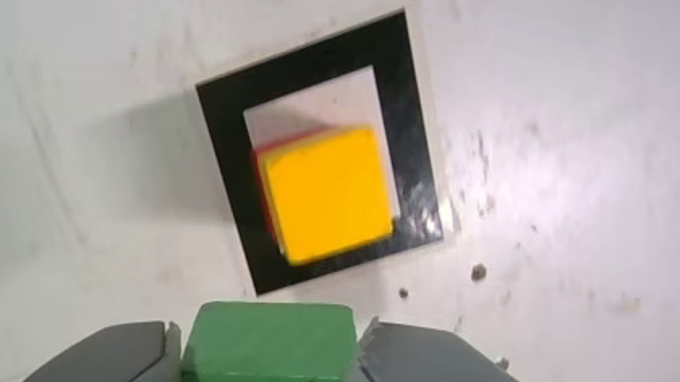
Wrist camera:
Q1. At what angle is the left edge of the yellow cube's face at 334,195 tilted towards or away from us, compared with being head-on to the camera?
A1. towards by 7°

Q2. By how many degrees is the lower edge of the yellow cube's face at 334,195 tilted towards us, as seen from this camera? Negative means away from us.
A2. -4

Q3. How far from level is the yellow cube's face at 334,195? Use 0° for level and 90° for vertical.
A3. 4°

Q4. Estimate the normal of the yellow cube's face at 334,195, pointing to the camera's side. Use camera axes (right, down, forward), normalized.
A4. x=0.14, y=0.06, z=-0.99

